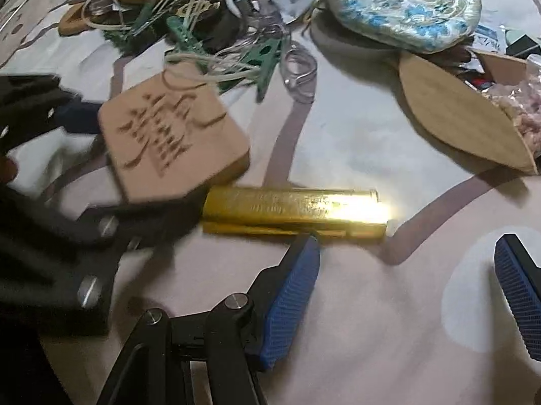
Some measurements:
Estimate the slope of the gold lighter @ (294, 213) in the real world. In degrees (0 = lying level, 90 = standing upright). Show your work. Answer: Ends: right (388, 214); left (201, 208)
Axis, left to right (right, down, forward): (0.97, 0.03, -0.24)
Up: (-0.17, -0.51, -0.84)
Result: 1 deg
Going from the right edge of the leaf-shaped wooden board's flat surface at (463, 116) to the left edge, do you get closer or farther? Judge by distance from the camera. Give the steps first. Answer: Normal (right, down, forward): (-0.80, 0.08, -0.60)
Result: Farther
